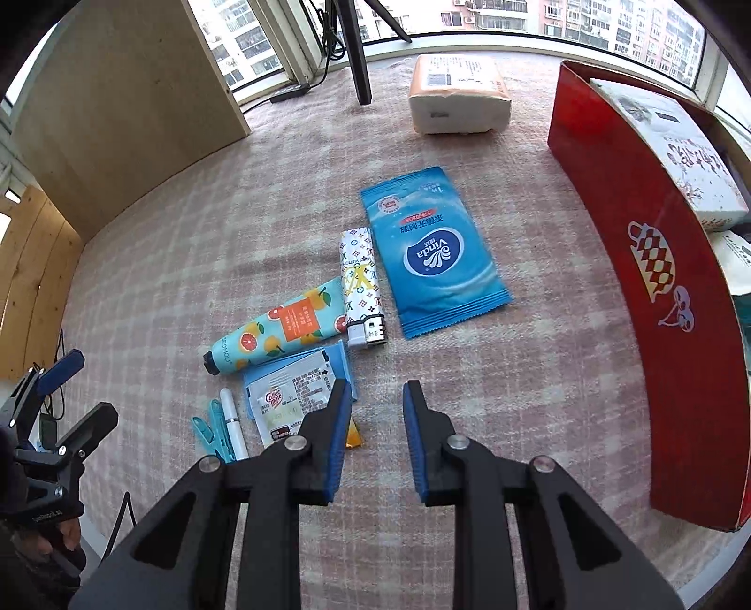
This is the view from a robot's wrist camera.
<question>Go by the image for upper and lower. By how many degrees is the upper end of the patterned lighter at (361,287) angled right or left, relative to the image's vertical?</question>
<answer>left by 6°</answer>
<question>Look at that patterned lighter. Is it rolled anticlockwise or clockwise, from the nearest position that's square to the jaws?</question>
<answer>anticlockwise</answer>
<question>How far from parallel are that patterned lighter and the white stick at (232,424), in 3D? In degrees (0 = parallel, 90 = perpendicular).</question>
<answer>15°</answer>
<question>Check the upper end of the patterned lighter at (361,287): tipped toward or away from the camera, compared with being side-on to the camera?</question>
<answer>away</answer>
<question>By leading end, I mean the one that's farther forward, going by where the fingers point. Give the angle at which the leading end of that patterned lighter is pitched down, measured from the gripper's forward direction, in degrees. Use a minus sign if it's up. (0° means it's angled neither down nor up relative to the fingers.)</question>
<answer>-54</answer>
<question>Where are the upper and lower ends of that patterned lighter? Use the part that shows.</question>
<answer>(355,228) and (367,346)</answer>
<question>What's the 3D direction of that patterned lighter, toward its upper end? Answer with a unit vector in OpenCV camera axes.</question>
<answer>x=-0.11, y=-0.91, z=0.39</answer>
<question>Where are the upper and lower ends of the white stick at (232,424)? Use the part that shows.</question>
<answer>(224,388) and (243,459)</answer>
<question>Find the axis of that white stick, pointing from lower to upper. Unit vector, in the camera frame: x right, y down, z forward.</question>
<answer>x=-0.36, y=-0.84, z=0.41</answer>
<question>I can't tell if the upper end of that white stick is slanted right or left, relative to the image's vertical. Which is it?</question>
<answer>left</answer>
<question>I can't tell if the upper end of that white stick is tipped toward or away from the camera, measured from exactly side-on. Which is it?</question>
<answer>away</answer>
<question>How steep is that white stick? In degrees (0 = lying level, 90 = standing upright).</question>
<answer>1°</answer>
